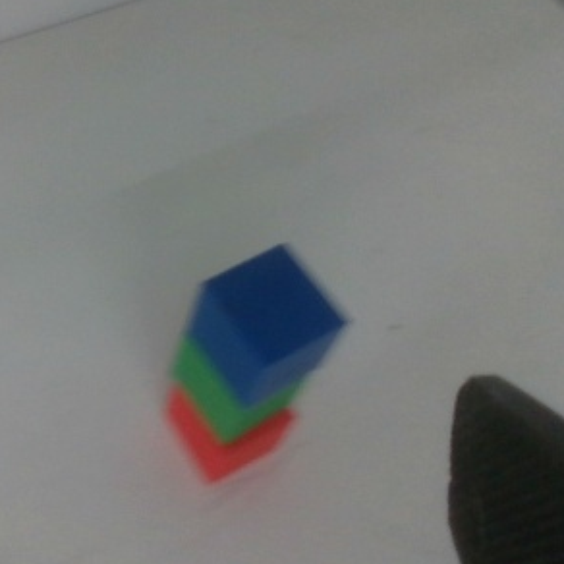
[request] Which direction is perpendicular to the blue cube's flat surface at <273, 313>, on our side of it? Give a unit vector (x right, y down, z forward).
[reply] (0.20, -0.46, -0.86)
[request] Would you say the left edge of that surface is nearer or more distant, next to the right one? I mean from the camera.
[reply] nearer
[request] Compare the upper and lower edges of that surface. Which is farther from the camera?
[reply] upper
